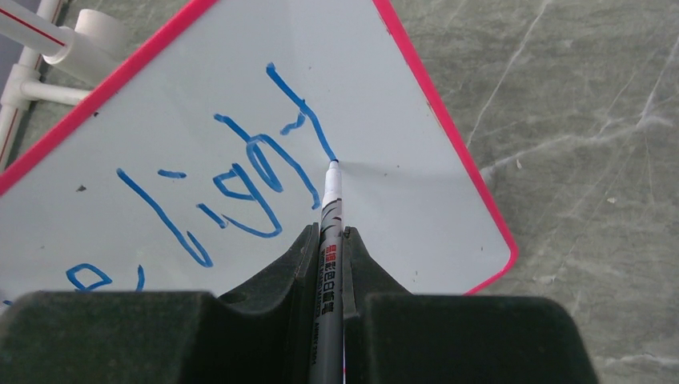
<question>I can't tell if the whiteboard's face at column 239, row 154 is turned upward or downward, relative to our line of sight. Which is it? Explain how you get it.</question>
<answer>Normal (right, down, forward): x=0.21, y=0.59, z=-0.78
Result: downward</answer>
